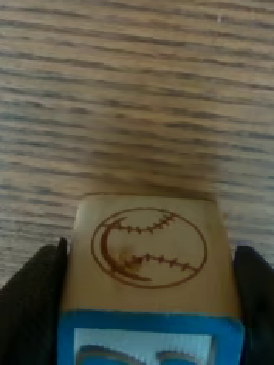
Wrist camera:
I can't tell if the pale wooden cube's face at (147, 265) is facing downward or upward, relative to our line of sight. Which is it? Up.
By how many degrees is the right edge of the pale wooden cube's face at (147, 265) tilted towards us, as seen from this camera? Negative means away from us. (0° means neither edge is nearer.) -4
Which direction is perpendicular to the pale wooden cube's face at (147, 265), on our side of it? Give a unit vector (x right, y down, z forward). (0.03, -0.84, -0.54)
